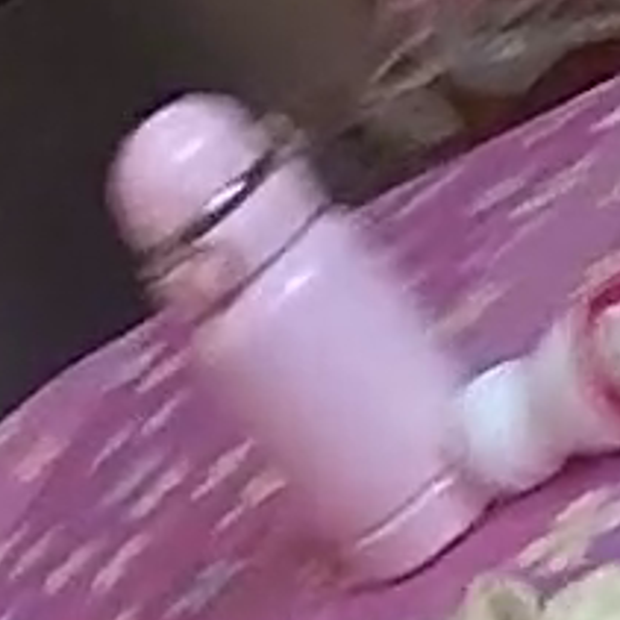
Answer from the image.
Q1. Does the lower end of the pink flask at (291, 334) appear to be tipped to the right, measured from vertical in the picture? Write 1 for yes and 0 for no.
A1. 1

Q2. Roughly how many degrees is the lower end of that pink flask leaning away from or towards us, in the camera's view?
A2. 8 degrees away

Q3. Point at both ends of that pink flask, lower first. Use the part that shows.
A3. (436, 555) and (157, 110)

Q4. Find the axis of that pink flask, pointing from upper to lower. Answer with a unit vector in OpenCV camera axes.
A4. (0.56, 0.82, 0.12)

